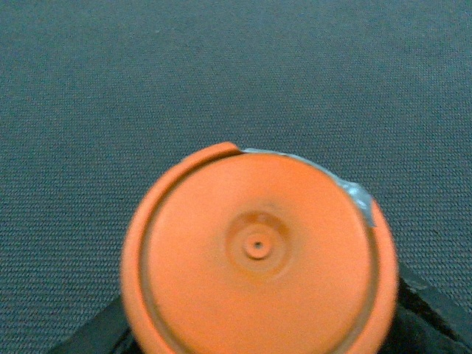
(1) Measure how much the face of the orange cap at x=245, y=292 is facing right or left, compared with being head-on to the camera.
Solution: 2° right.
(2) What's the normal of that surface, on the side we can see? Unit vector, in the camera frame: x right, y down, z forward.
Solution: (0.00, -0.30, -0.95)
